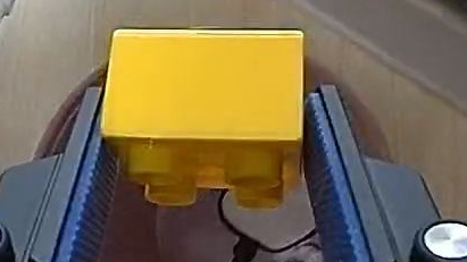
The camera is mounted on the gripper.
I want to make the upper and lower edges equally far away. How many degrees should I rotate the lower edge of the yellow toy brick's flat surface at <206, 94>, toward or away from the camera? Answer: Turn it away from the camera by 19 deg
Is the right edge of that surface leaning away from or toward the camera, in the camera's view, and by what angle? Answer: Toward the camera by 4 deg
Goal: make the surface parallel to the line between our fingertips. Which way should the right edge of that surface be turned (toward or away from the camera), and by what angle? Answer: Turn it away from the camera by 4 deg
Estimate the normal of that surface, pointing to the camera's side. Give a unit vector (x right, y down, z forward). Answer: [-0.04, -0.27, -0.96]
